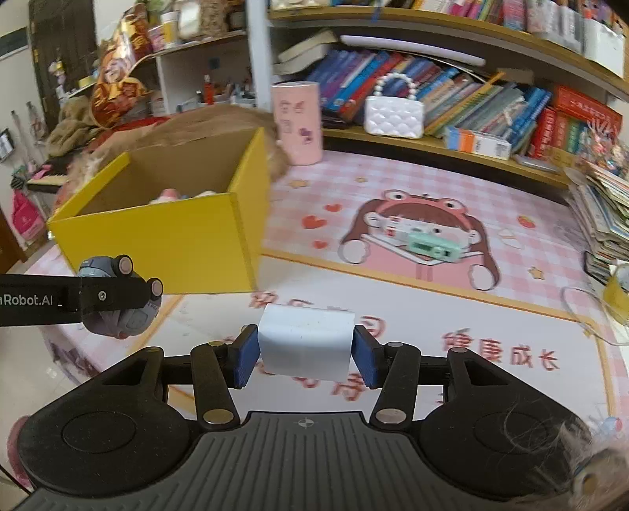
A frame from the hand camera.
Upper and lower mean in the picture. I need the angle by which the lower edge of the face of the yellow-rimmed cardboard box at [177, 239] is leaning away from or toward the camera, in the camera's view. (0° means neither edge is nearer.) 39° away.
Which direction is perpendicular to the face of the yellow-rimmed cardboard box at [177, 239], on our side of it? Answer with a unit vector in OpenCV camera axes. [0.05, 0.65, -0.76]
